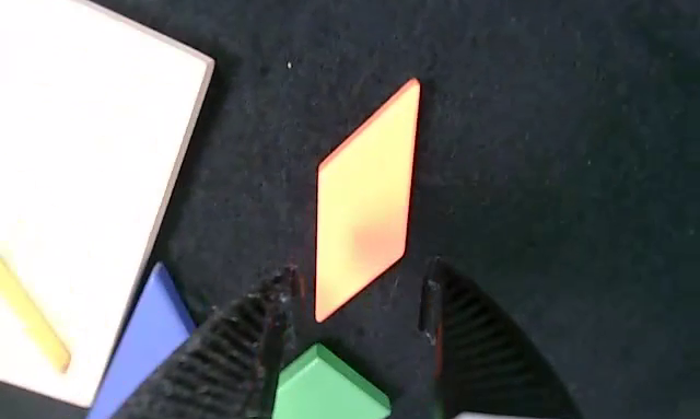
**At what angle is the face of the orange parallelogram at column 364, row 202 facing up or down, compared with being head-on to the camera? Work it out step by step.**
Normal (right, down, forward): x=0.01, y=0.37, z=-0.93
Result: 21° down

